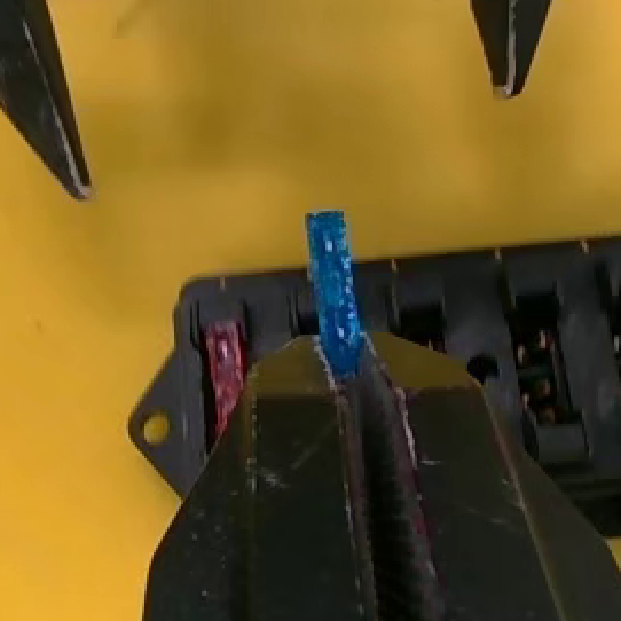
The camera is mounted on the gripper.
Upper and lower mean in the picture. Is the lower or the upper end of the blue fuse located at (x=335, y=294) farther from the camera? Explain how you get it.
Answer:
Ends: upper (x=323, y=212); lower (x=346, y=377)
Axis, lower to upper (right, down, forward): x=-0.08, y=-0.75, z=0.66
Result: Upper
